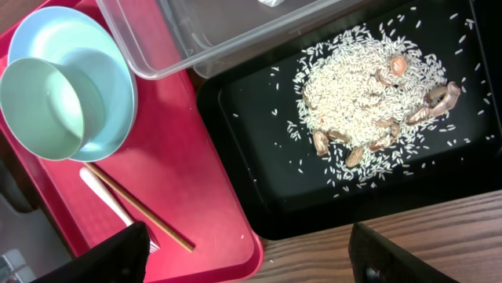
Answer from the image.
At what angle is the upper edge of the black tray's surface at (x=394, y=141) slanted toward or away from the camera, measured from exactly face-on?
Toward by 16°
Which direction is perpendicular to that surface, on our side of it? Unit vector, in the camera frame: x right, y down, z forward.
(-0.22, 0.27, -0.94)
